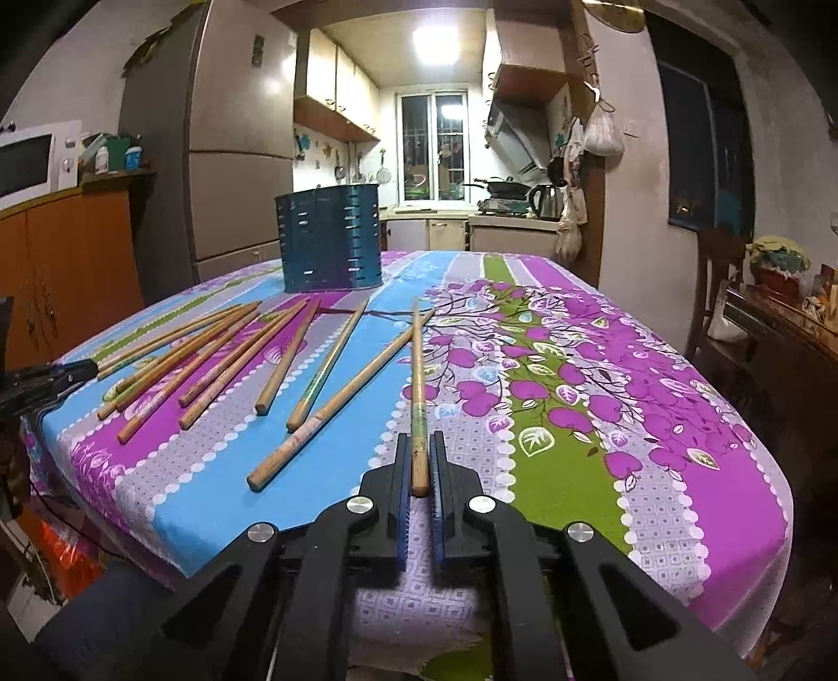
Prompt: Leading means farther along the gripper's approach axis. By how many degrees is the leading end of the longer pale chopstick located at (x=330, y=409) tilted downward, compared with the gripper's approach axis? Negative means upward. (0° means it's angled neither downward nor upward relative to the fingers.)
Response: -11

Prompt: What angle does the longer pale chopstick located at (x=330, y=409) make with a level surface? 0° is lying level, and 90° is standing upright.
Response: 0 deg

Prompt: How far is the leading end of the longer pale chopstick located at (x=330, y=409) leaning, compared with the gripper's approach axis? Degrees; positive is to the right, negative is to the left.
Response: 21

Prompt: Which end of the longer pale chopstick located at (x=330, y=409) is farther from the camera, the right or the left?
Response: Right

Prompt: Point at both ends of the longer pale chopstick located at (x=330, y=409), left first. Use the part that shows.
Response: (x=249, y=488) and (x=413, y=331)

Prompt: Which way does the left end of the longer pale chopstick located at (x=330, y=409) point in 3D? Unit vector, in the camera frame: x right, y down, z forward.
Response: (-0.35, 0.36, -0.86)

